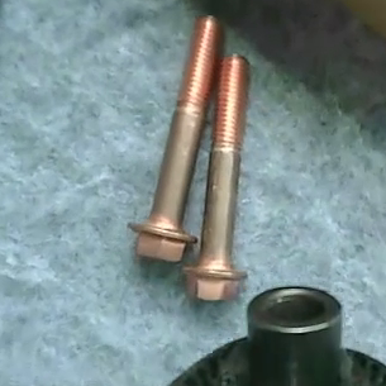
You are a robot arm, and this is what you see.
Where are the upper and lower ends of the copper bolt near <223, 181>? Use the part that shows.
<236, 55> and <210, 300>
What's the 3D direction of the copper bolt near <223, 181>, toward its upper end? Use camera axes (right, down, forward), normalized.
[0.12, -0.99, 0.12]
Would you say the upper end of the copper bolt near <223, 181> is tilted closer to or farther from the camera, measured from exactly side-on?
farther
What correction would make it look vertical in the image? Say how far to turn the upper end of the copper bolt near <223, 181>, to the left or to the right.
turn it 6° left
